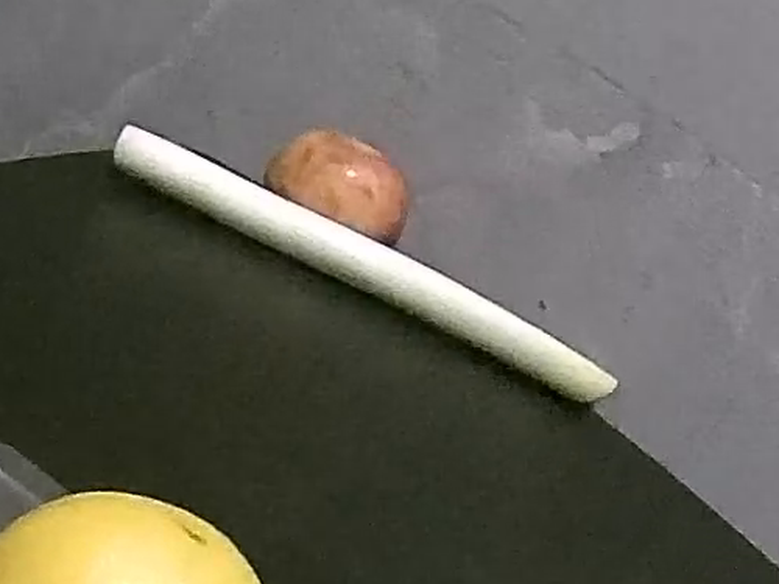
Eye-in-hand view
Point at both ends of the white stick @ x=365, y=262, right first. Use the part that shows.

x=608, y=398 and x=112, y=149

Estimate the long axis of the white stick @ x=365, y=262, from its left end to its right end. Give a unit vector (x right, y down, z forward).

(0.88, 0.46, 0.10)

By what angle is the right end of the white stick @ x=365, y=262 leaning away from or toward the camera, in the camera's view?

4 deg away from the camera

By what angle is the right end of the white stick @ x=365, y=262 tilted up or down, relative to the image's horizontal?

27 deg down

